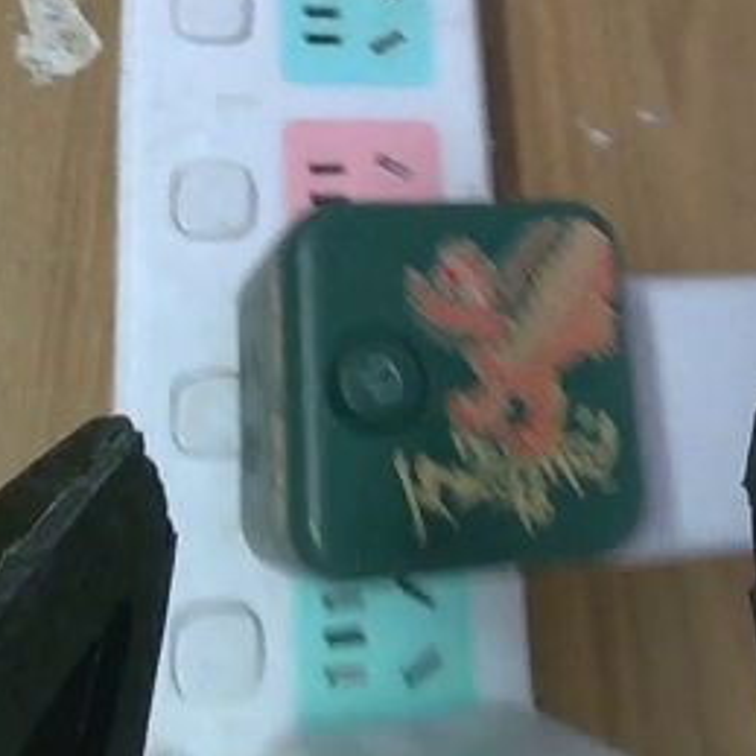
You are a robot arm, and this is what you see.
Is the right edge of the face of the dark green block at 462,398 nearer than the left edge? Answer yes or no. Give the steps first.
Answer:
Normal (right, down, forward): (0.23, -0.10, -0.97)
Result: no
